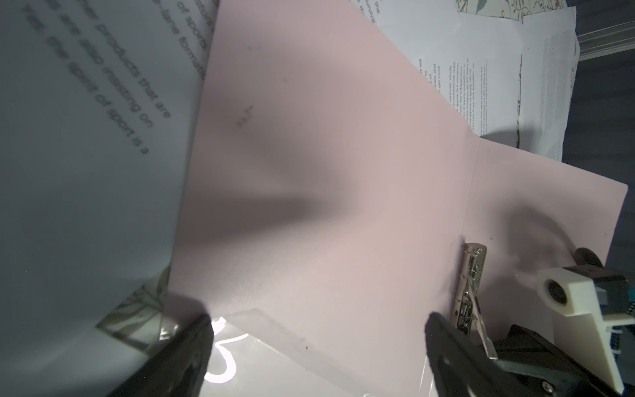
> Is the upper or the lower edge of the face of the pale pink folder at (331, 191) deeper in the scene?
lower
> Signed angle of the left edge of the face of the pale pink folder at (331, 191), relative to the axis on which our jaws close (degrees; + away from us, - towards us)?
-34
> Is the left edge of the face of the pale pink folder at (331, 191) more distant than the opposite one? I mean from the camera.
no
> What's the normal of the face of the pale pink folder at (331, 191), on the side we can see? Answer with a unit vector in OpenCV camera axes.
x=0.57, y=0.14, z=-0.81
